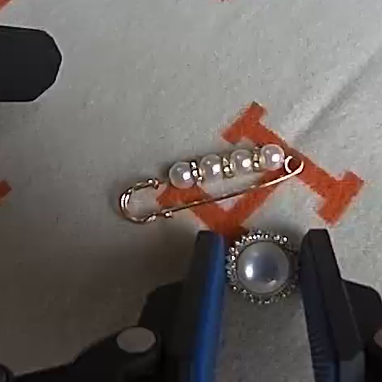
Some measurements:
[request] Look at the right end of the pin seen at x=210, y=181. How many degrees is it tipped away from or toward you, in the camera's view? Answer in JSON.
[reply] {"direction": "toward", "degrees": 5}
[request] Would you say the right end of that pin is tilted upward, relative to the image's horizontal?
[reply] Yes.
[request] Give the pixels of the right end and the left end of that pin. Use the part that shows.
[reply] x=301, y=154 and x=119, y=207
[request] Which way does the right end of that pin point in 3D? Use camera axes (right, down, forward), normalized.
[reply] x=0.95, y=-0.28, z=-0.13
